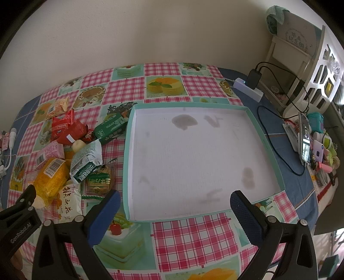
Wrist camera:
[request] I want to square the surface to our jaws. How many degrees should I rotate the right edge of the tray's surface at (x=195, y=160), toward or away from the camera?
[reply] Turn it toward the camera by 4 degrees
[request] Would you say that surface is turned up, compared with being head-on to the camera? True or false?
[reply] True
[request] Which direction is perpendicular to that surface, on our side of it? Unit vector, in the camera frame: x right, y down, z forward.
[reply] (0.05, -0.58, -0.81)
